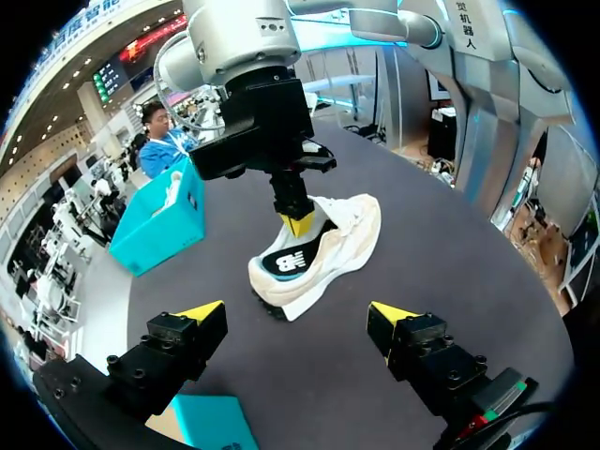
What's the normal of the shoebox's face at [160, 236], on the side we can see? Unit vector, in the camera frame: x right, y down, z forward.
x=0.42, y=0.61, z=-0.67
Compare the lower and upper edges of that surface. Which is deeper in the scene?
lower
